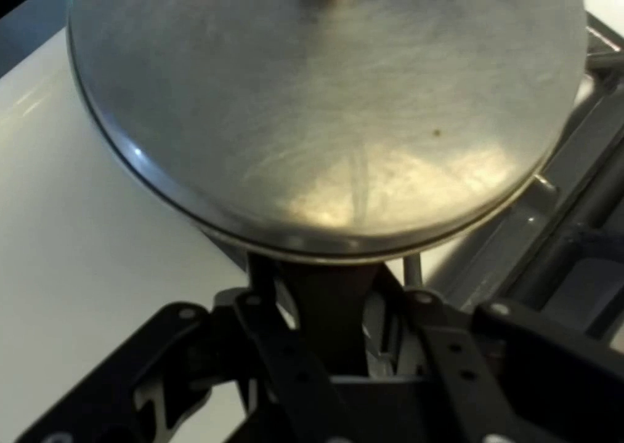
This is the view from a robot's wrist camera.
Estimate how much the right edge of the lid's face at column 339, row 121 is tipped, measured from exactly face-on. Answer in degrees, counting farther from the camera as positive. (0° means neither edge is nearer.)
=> 16
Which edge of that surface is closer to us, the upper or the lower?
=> The lower edge.
